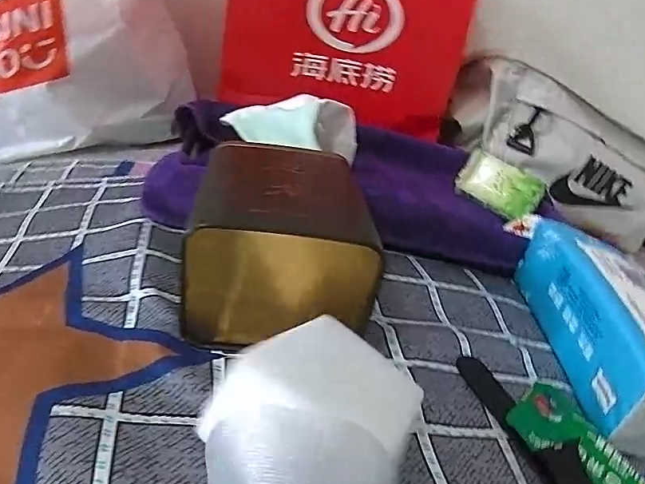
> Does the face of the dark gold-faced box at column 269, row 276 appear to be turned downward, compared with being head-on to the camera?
Yes
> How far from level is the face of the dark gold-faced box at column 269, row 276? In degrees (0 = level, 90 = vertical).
90°
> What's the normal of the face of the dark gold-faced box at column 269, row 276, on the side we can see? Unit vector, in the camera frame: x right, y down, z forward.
x=0.06, y=0.47, z=-0.88
